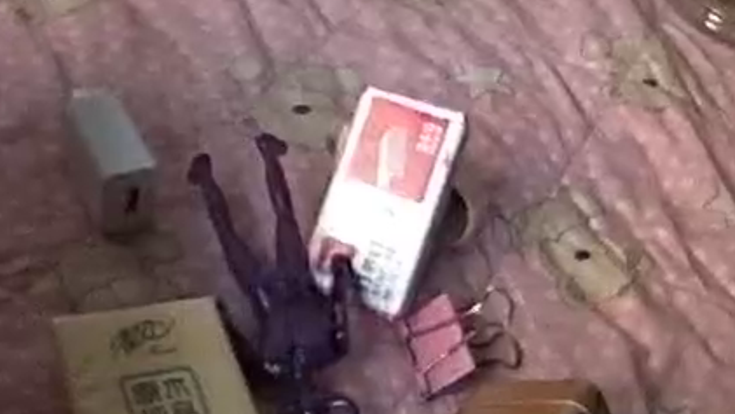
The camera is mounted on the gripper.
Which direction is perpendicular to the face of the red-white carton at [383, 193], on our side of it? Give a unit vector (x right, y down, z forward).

[-0.26, -0.06, -0.96]

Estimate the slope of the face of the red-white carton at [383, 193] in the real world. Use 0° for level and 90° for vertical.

49 degrees

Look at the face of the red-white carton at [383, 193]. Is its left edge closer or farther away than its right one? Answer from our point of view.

farther away

